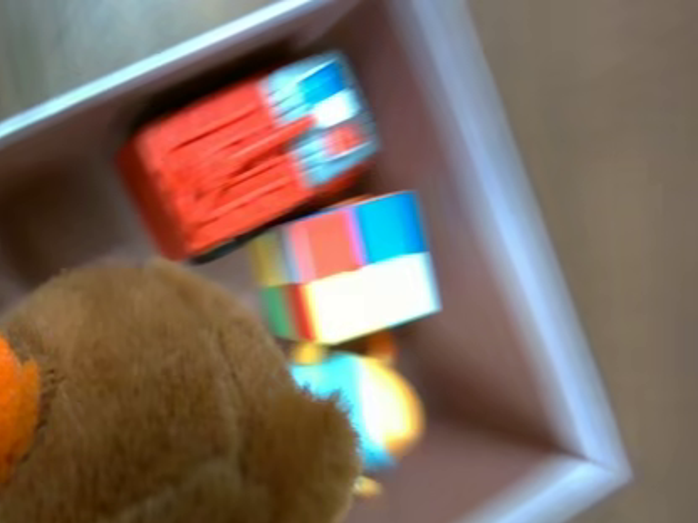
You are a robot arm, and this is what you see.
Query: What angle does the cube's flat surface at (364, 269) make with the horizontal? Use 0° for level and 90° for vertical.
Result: 2°.
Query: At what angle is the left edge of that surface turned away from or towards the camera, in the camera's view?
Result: 30° towards.
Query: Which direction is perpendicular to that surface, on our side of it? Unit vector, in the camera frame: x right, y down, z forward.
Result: [0.47, 0.01, -0.88]
